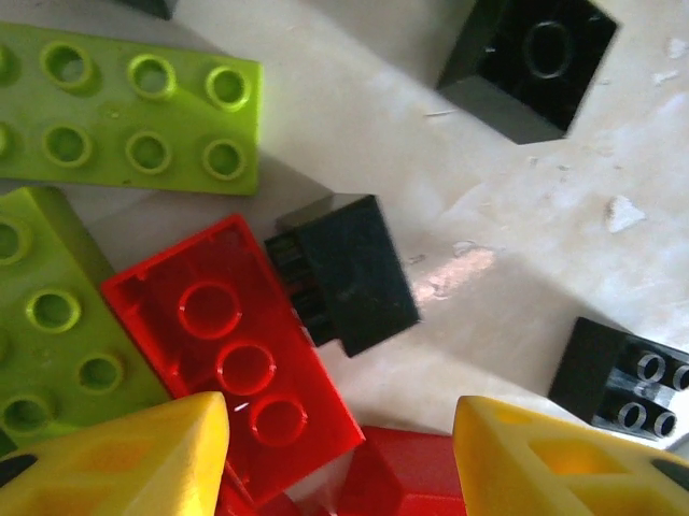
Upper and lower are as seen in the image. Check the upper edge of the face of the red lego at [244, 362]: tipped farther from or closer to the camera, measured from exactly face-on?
Closer.
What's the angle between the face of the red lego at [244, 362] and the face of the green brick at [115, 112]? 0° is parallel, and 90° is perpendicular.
7 degrees.
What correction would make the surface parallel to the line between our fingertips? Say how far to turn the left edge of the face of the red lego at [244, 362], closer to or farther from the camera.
Turn it farther from the camera by 13 degrees.
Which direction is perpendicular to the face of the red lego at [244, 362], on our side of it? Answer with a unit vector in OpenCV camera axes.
[0.24, 0.10, -0.97]
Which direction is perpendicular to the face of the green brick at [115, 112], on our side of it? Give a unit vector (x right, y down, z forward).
[0.26, 0.21, -0.94]
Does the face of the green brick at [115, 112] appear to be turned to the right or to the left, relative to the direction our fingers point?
Right.
